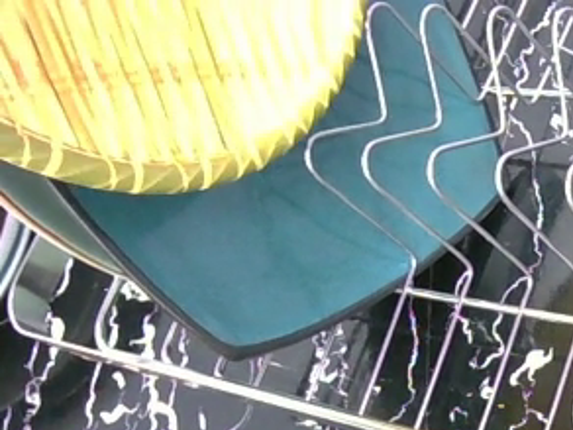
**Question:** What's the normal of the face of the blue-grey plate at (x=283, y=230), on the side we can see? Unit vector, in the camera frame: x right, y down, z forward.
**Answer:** (0.44, -0.17, -0.88)

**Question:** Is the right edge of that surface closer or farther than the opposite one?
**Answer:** Farther.

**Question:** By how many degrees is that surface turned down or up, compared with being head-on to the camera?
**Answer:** Up by 10°.

